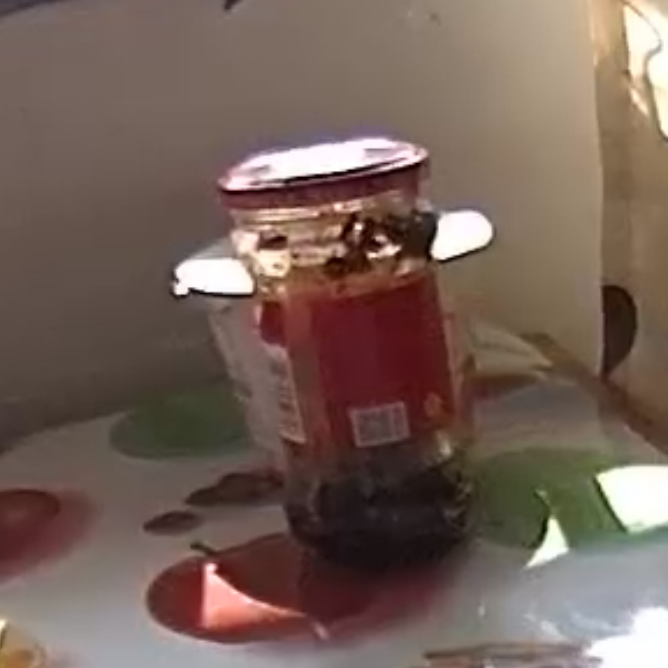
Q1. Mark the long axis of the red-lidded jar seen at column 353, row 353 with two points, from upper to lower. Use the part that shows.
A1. column 311, row 144 and column 391, row 565

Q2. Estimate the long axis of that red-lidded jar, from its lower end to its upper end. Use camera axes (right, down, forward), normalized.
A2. [-0.17, -0.95, -0.27]

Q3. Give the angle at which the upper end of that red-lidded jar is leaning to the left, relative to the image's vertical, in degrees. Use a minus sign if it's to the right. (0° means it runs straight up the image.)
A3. 11

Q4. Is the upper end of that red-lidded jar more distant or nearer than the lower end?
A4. nearer

